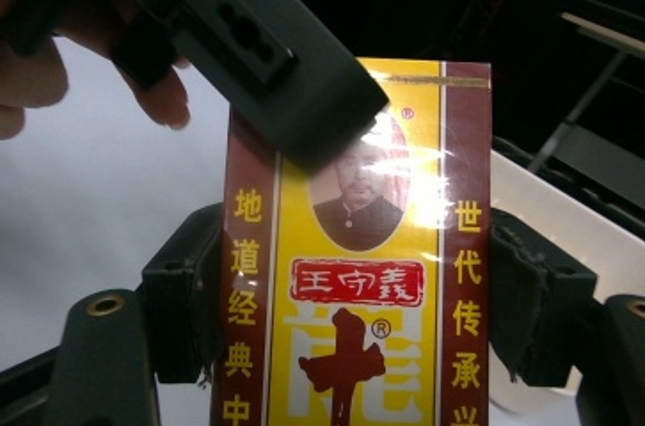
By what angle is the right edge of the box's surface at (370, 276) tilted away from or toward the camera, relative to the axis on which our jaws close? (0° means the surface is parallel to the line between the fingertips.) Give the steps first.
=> Normal (right, down, forward): (0.04, -0.09, -1.00)
Line between the fingertips: (1.00, 0.01, 0.04)
Result: 0 degrees.
